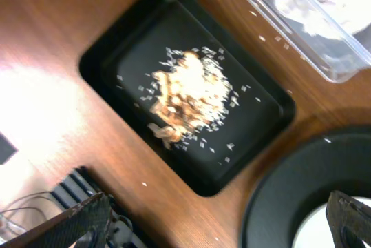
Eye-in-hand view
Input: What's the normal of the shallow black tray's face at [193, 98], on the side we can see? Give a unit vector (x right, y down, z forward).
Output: [-0.17, 0.02, -0.99]
